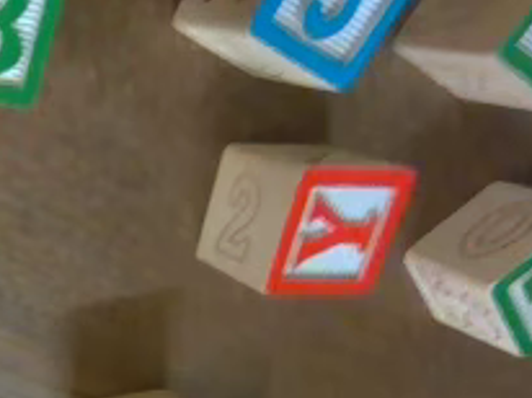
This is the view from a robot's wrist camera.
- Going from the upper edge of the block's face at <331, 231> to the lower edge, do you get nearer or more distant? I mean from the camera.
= more distant
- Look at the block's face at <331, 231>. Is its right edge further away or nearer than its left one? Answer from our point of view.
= further away
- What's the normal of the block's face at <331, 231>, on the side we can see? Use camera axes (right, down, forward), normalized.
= x=0.55, y=0.28, z=-0.79
